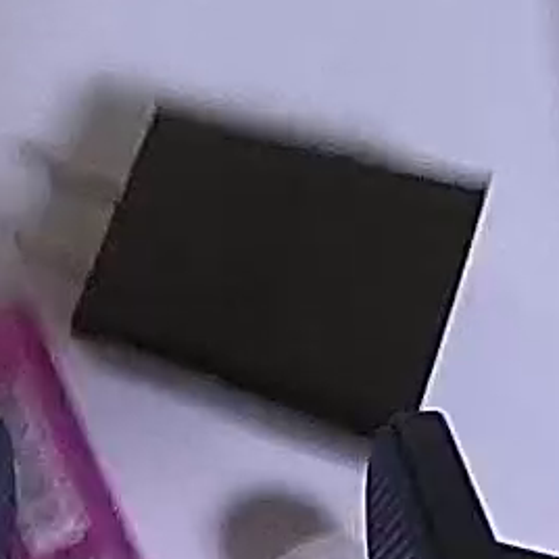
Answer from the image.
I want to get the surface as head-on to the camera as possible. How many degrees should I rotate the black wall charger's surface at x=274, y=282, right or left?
turn it 5 deg right
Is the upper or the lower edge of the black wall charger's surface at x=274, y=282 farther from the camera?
upper
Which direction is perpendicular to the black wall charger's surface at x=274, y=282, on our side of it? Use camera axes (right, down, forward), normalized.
[-0.08, -0.28, -0.95]
